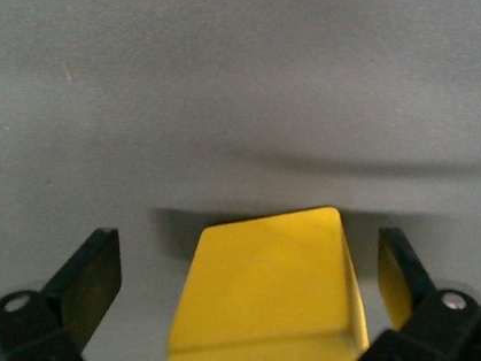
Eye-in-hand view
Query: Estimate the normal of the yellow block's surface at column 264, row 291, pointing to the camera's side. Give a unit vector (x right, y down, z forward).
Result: (-0.25, -0.83, -0.51)
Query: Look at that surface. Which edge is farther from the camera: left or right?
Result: left
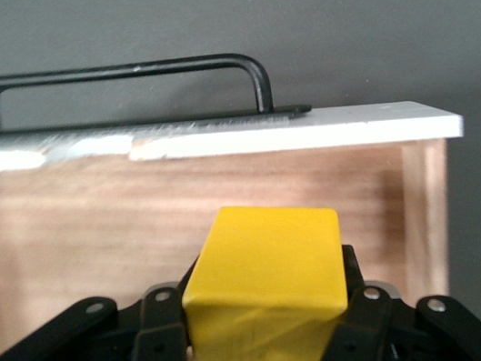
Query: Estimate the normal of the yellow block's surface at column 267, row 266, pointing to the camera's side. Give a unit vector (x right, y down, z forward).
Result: (-0.05, -0.88, -0.48)
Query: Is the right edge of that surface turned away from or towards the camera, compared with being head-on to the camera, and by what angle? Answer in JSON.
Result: {"direction": "towards", "degrees": 2}
